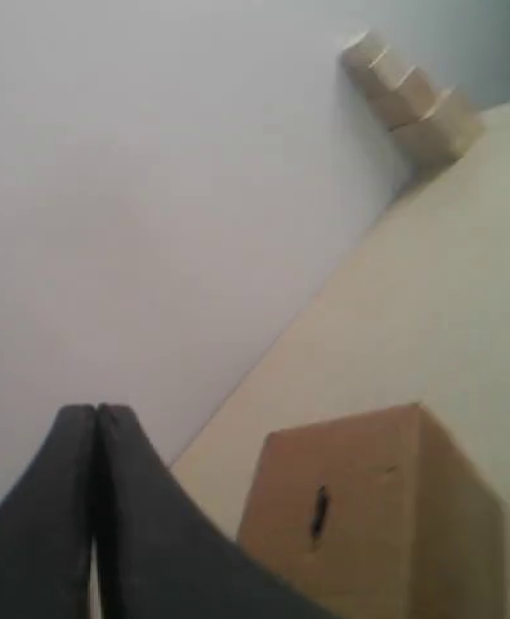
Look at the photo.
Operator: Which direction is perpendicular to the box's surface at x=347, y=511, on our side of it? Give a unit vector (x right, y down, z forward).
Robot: (-0.58, -0.73, -0.37)
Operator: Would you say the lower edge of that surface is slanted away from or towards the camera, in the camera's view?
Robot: Towards
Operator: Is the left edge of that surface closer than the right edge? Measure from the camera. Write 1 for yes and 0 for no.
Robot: 0
